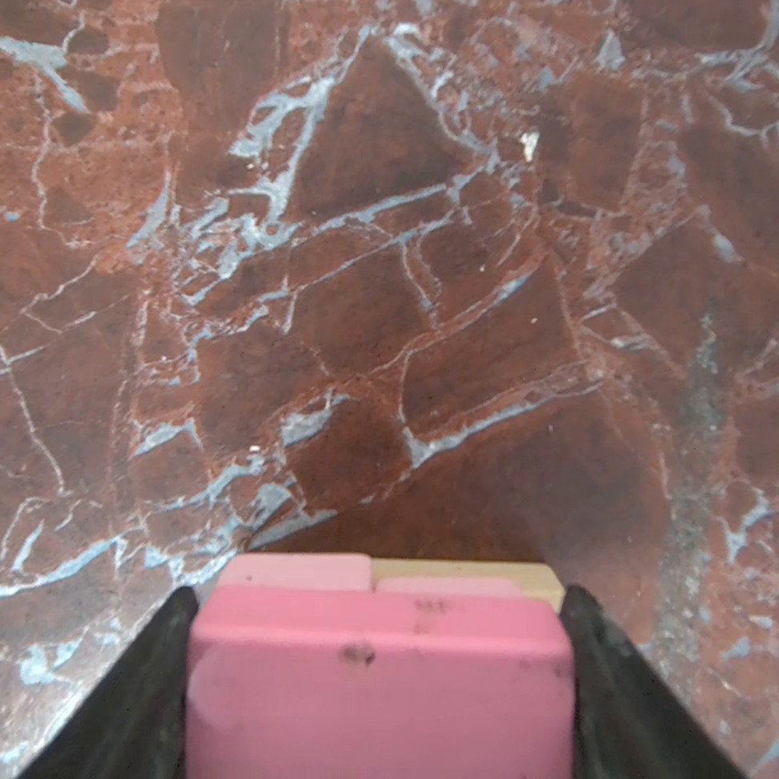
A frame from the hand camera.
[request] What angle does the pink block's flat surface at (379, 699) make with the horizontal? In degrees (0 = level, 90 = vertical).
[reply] 1 deg
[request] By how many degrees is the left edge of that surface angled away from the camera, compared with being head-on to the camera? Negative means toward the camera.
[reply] 0
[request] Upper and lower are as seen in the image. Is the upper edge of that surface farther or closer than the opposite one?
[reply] closer
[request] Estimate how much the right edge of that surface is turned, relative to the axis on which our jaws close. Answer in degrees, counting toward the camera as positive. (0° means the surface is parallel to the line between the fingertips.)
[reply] 1
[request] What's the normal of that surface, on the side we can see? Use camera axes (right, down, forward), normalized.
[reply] x=0.02, y=0.10, z=-1.00
